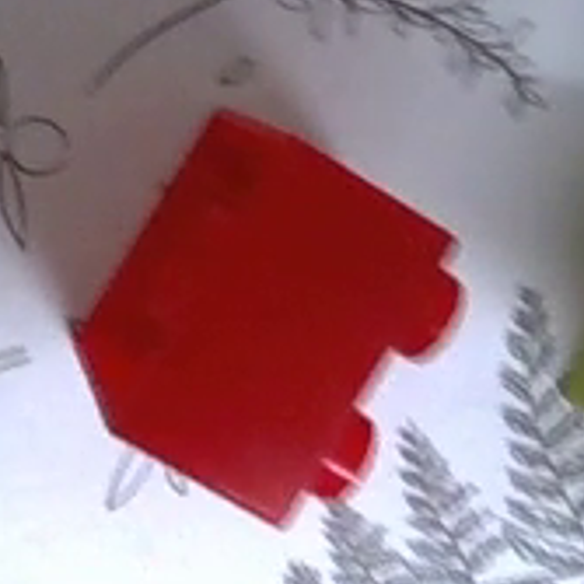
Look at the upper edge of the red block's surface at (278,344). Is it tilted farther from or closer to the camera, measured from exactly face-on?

closer

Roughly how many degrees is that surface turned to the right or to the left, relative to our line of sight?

right by 5 deg

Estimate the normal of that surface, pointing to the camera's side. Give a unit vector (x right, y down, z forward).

(0.10, 0.21, -0.97)

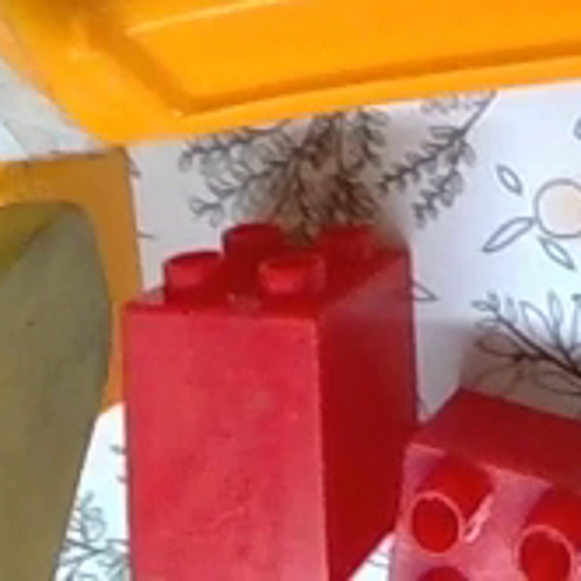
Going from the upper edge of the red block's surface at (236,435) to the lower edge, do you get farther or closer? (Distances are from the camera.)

farther

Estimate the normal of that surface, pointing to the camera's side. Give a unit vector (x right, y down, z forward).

(-0.44, 0.28, -0.85)

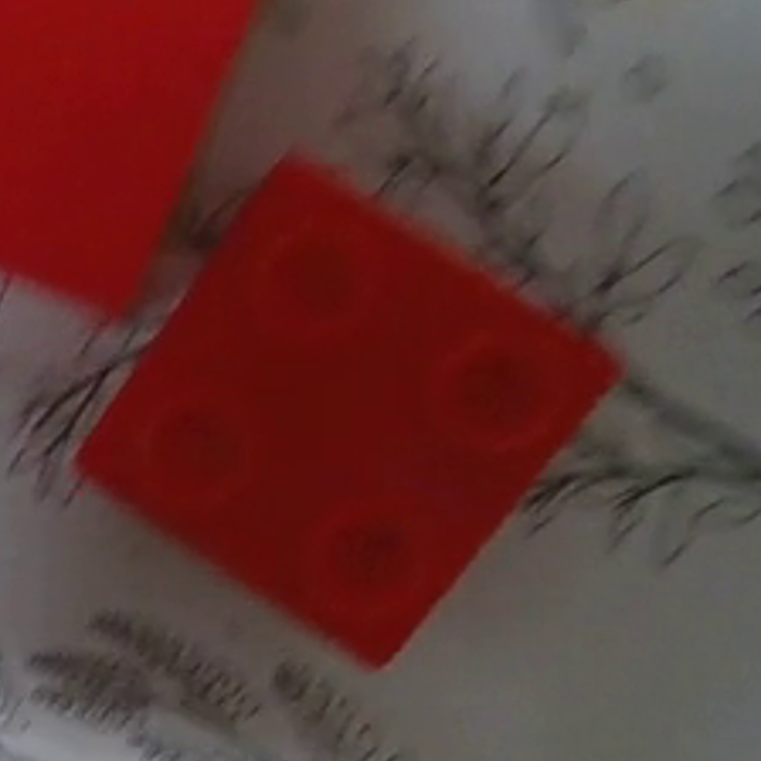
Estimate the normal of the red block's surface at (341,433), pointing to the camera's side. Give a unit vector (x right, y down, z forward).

(0.17, 0.07, -0.98)

